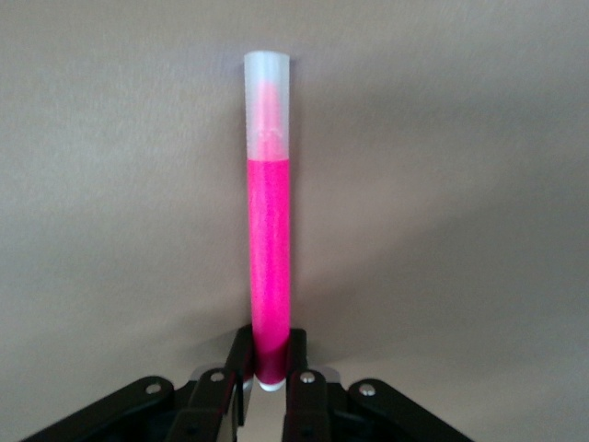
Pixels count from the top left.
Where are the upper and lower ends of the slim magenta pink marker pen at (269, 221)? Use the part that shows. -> (263, 51) and (275, 390)
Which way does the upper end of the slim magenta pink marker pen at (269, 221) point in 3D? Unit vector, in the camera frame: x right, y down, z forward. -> x=-0.02, y=-0.97, z=-0.25
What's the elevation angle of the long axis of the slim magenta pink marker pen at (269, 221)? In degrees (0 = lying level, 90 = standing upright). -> 2°
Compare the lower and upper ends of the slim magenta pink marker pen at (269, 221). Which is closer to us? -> upper
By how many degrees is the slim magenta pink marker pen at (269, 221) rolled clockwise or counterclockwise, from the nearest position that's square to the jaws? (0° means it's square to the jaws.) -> 0°
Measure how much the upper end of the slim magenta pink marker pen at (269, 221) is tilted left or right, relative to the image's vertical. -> 2° left
